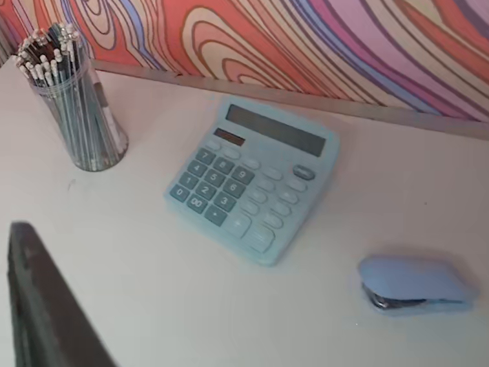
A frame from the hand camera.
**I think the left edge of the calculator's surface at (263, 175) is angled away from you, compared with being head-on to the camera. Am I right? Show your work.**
Normal (right, down, forward): [-0.24, -0.47, -0.85]
Result: yep

